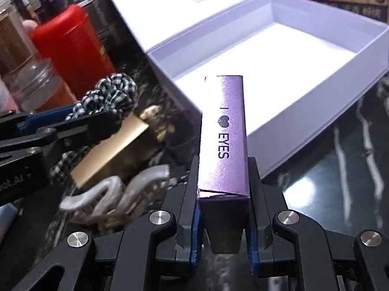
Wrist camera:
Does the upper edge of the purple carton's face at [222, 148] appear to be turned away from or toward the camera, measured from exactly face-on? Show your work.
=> Normal (right, down, forward): [-0.16, -0.44, -0.88]
Result: away
